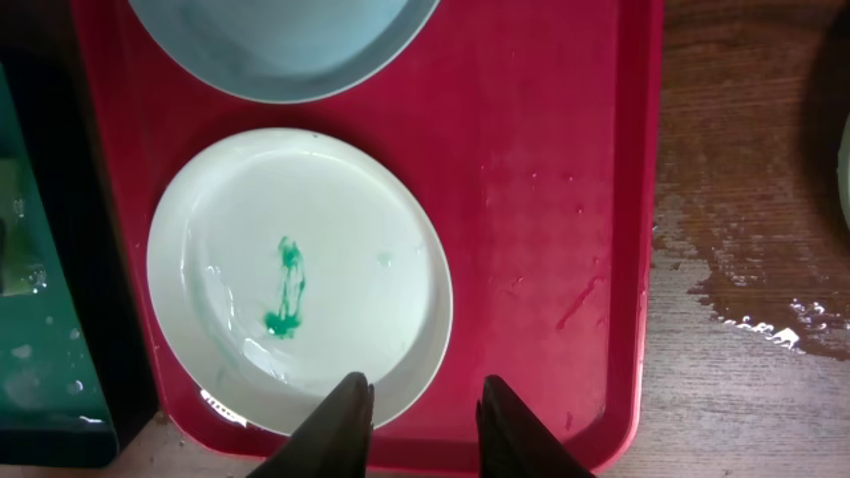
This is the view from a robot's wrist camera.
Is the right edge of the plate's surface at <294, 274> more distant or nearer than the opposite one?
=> nearer
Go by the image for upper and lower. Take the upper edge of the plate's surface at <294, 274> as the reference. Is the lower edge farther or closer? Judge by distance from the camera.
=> farther
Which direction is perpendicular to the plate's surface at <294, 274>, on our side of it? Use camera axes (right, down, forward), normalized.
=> [-0.16, 0.23, -0.96]
